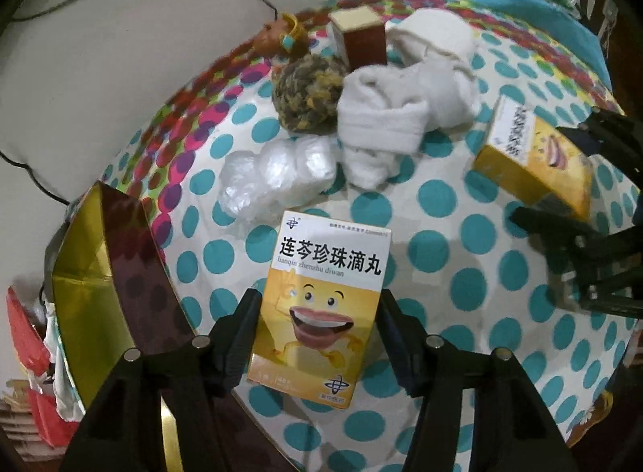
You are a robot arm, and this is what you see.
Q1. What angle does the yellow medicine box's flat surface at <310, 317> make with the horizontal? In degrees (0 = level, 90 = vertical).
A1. 4 deg

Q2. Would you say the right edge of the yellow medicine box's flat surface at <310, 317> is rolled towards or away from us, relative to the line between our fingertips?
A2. Towards us

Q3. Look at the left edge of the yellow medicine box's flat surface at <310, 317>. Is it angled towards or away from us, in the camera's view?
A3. Away from us

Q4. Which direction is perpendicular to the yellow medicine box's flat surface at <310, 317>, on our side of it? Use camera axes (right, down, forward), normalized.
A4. x=-0.16, y=-0.20, z=-0.97

